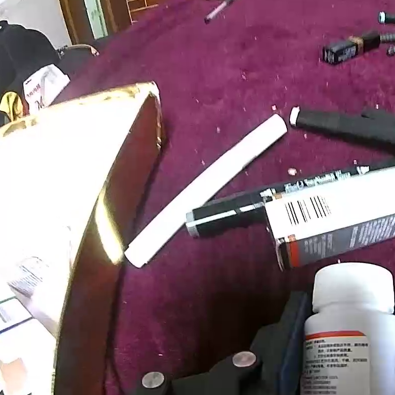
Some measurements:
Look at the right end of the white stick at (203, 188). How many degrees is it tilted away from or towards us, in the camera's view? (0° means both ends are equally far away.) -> Away by 14°.
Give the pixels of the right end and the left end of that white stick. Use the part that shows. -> (285, 120) and (129, 262)
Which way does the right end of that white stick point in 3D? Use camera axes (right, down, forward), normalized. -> x=0.73, y=-0.65, z=0.19
